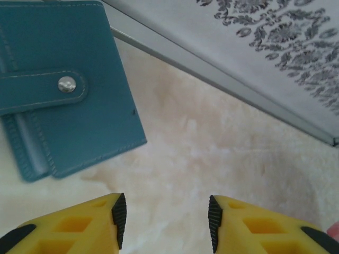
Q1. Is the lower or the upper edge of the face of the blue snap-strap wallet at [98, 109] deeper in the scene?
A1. upper

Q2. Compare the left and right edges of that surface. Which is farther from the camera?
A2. right

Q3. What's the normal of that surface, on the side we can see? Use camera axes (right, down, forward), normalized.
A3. (0.56, -0.08, -0.82)

